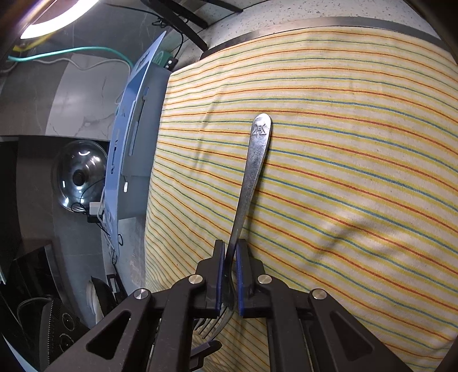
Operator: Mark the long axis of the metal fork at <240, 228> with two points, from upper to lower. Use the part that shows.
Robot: <259, 112> and <217, 341>
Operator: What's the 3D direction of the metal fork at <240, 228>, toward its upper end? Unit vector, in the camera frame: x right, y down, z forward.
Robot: x=0.16, y=-0.99, z=-0.01
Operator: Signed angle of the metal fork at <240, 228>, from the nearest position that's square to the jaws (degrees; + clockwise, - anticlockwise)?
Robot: 9
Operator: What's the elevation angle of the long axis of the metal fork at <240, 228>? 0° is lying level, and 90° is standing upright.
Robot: 2 deg
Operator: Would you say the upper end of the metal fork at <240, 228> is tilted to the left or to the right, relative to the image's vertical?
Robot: To the right
